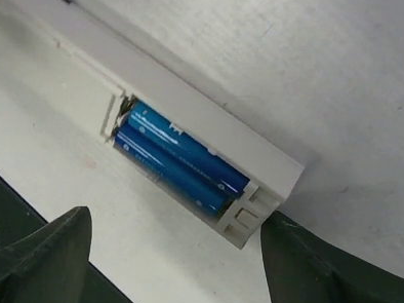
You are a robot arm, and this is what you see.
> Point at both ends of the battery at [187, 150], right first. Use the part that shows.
[243, 191] and [131, 109]
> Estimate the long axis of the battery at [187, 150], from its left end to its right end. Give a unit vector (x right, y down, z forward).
x=0.81, y=0.59, z=-0.09
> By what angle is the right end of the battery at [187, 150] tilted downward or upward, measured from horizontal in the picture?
36 deg down
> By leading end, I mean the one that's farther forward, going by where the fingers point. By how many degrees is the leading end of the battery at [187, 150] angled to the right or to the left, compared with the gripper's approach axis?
57 deg left
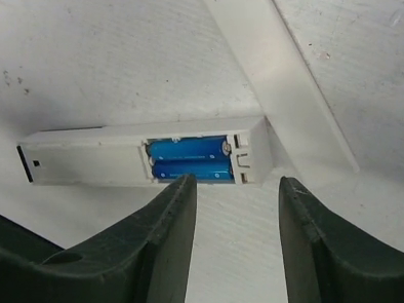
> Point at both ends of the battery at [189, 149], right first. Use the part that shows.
[229, 146] and [147, 152]
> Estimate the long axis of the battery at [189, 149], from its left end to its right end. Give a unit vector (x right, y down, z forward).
x=0.86, y=-0.06, z=-0.51
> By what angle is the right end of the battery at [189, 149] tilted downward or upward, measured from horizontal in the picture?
4 deg up
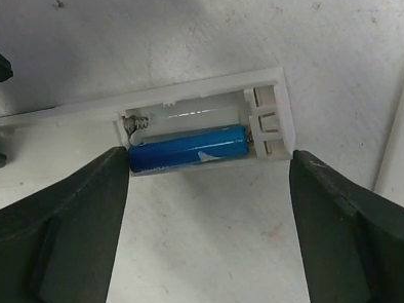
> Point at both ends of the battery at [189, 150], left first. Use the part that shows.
[129, 160] and [247, 140]
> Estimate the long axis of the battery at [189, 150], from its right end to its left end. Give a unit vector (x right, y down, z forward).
x=-0.97, y=0.16, z=0.18
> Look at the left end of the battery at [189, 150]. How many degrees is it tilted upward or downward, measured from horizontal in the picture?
10 deg down
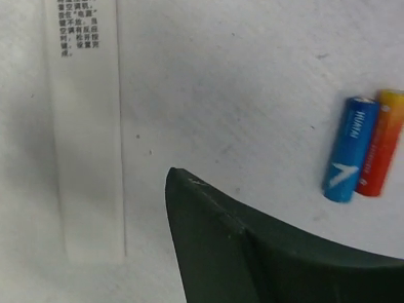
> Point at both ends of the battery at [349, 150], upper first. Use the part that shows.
[366, 97] and [333, 201]
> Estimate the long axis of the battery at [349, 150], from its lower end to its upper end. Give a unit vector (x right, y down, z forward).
x=0.17, y=-0.92, z=-0.35
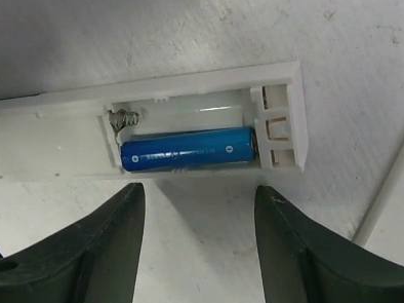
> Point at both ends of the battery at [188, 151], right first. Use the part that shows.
[253, 142] and [121, 159]
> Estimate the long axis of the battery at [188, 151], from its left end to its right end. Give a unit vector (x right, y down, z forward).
x=0.96, y=-0.12, z=-0.27
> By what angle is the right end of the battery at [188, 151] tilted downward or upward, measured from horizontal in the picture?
7 deg up
